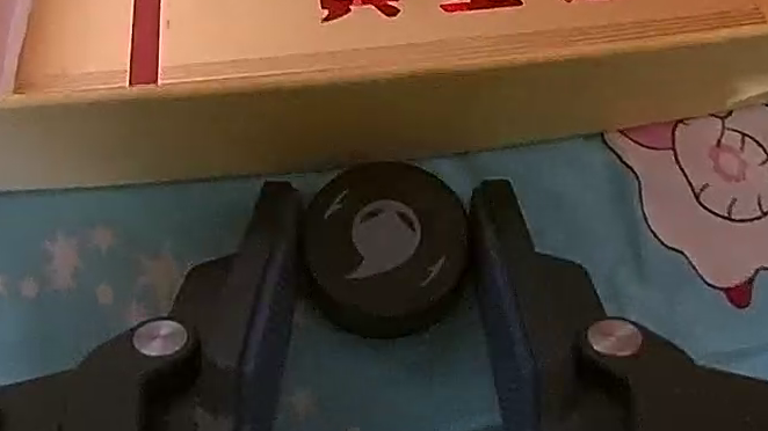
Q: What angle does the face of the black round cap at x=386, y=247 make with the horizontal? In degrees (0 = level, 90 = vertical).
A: 5°
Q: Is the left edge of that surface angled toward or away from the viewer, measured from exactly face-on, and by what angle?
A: Away by 1°
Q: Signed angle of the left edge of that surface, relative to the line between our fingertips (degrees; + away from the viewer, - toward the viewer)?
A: 2
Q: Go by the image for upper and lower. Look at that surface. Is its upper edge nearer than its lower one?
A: No
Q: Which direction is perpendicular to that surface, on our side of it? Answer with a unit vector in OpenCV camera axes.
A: (-0.02, -0.33, -0.94)
